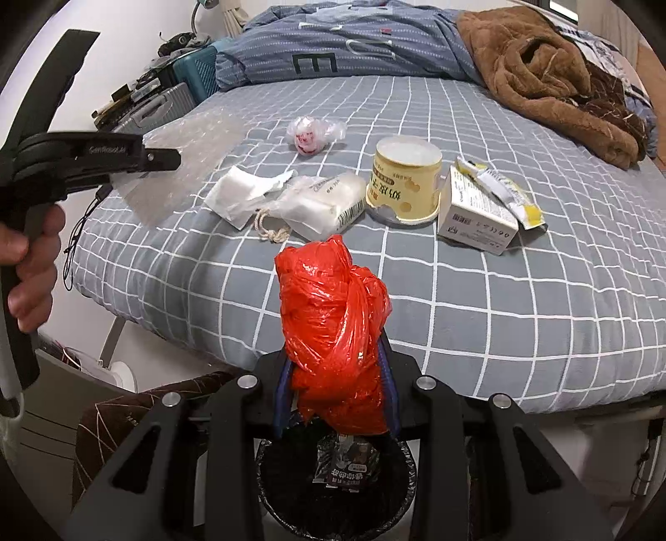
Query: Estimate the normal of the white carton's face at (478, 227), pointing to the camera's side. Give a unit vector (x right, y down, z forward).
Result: (-0.35, 0.74, -0.58)
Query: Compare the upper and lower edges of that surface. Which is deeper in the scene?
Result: The lower edge.
